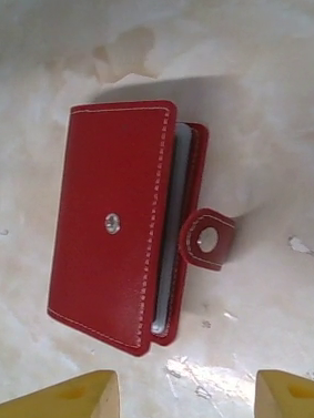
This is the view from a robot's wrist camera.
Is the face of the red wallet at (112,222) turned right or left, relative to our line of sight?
left
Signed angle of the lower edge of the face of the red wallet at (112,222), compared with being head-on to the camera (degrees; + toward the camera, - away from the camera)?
1
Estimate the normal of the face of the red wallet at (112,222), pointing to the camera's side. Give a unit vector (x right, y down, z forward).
(-0.67, -0.03, -0.74)
